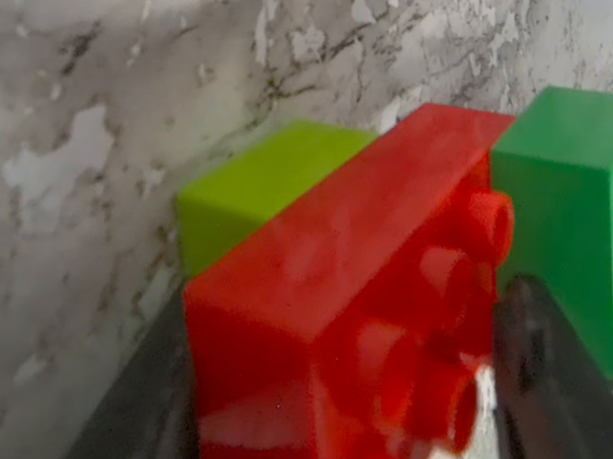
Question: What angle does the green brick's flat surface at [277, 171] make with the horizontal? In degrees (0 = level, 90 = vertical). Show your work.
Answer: Normal (right, down, forward): (-0.11, -0.85, -0.51)
Up: (0.79, 0.23, -0.57)
Result: 90 deg

